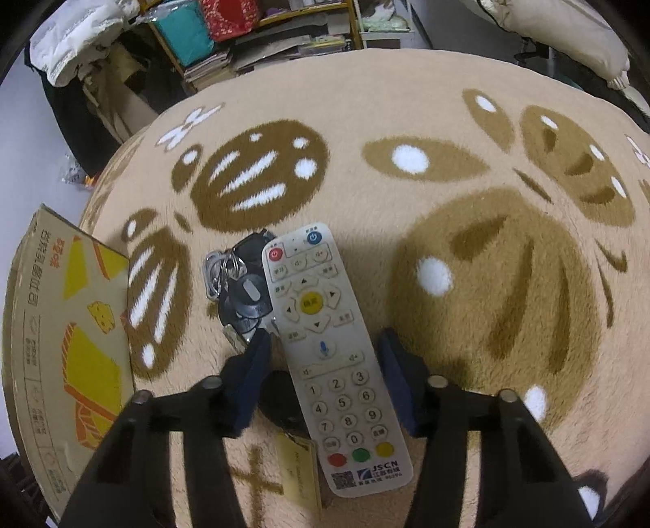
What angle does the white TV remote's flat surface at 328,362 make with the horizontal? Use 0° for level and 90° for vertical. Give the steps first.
Normal (right, down, forward): x=-0.25, y=-0.34, z=-0.91
Up: x=-0.20, y=-0.36, z=-0.91
Result: 3°.
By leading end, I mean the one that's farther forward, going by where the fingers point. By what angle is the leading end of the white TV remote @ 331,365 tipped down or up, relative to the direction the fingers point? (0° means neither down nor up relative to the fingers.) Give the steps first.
Ends: upper 293,229; lower 371,496
Axis, lower to upper (right, down, forward): x=-0.27, y=-0.88, z=0.40
Fingers: x=0.00, y=-0.23, z=0.97
Result: Up by 52°.
